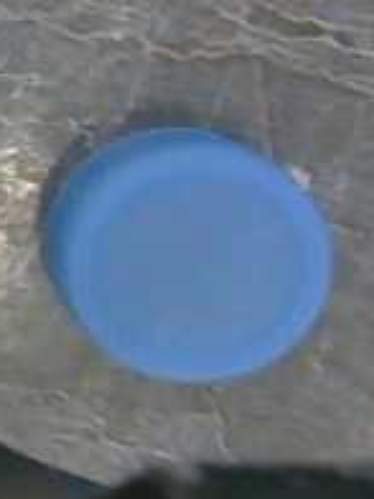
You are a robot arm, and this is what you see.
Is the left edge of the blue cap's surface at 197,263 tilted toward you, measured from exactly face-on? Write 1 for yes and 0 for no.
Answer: 1
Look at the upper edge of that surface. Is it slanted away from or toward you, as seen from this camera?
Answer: toward me
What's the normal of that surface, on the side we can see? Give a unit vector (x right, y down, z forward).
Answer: (0.22, 0.18, -0.96)
